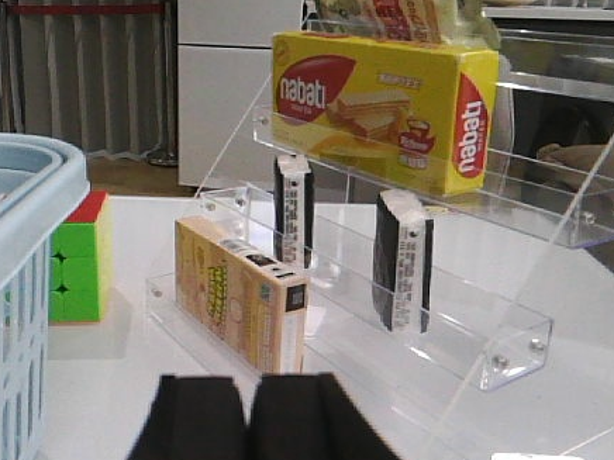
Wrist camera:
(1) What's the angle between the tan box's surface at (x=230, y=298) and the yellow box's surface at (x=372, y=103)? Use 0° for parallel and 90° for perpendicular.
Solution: 2°
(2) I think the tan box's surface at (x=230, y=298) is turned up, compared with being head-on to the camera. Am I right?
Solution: no
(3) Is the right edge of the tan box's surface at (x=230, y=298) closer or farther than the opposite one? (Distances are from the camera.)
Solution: closer
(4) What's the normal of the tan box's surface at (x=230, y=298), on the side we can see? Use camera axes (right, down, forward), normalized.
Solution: x=-0.79, y=0.15, z=-0.59
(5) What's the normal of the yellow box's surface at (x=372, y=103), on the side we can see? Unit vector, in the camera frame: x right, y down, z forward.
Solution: x=-0.78, y=0.19, z=-0.59
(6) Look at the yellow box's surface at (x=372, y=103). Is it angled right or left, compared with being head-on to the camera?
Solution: left
